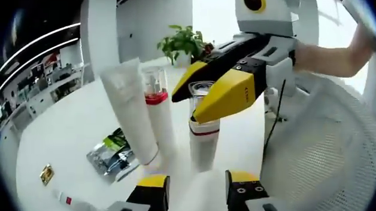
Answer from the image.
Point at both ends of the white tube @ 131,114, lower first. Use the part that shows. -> 151,163 and 119,62
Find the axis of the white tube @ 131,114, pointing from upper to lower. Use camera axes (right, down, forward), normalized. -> (0.08, 0.89, 0.45)
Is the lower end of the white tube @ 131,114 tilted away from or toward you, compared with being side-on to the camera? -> Away from me.
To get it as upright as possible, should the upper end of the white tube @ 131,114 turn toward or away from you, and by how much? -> Turn it toward me by 3°.
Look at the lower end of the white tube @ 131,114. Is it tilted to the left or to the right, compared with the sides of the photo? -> To the right.
